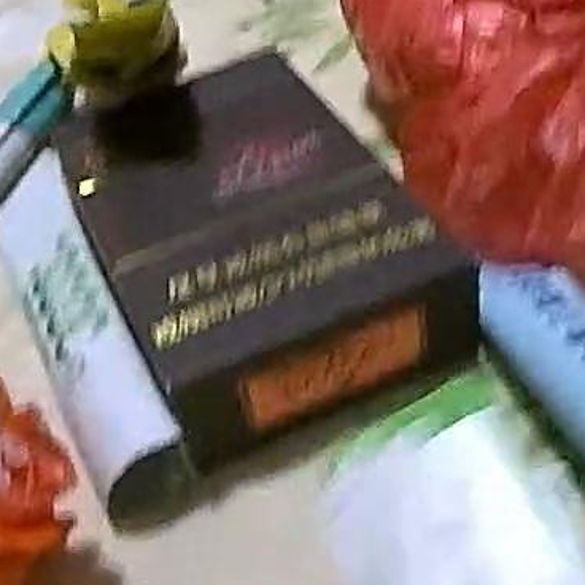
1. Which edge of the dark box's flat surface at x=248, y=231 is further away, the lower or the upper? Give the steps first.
Normal (right, down, forward): [-0.14, -0.73, -0.67]
Result: the upper edge
